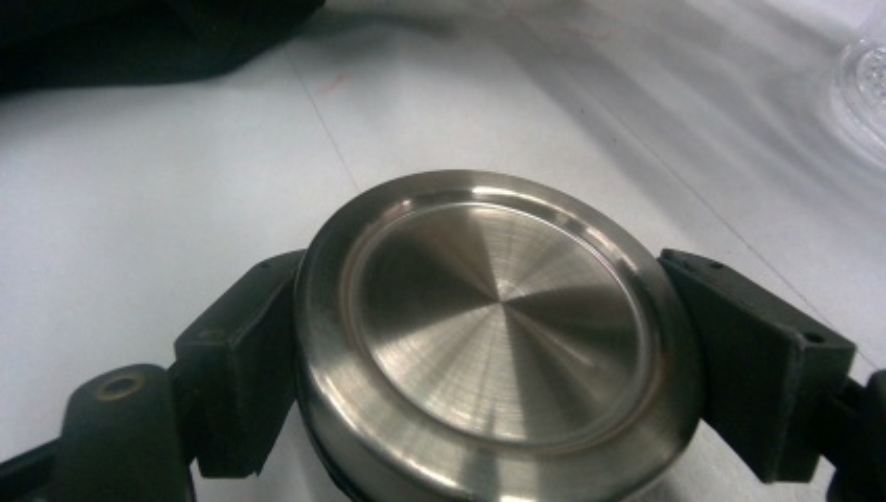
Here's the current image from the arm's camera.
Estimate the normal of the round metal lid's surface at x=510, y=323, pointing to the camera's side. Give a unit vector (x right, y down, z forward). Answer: [0.06, -0.56, -0.82]
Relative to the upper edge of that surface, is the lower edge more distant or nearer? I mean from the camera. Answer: Nearer
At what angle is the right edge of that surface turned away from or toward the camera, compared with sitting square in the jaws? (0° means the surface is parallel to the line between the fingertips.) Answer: Away from the camera by 3 degrees
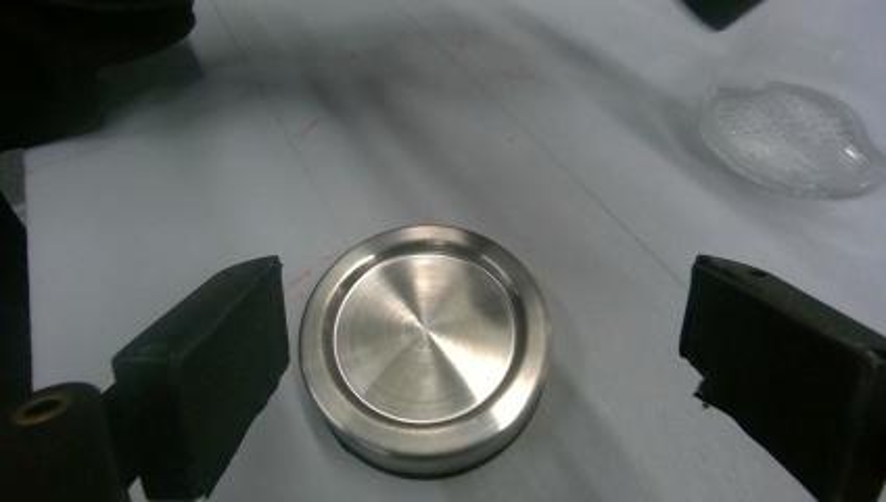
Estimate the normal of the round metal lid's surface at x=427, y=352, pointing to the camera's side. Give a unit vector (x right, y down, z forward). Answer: [-0.05, -0.54, -0.84]
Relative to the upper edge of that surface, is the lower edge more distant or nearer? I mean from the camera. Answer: Nearer
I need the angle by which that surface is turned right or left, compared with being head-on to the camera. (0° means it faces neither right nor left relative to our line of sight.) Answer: Left by 5 degrees
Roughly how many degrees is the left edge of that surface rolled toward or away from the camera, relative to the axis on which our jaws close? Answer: Away from the camera by 3 degrees
